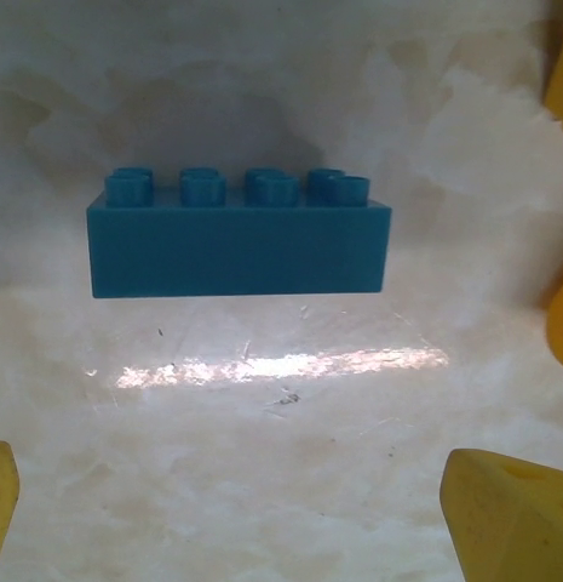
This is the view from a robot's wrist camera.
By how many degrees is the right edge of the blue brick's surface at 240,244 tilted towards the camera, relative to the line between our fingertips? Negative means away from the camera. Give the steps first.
Normal (right, down, forward): (0.22, 0.31, -0.92)
Line between the fingertips: (0.99, 0.01, 0.11)
Result: -7

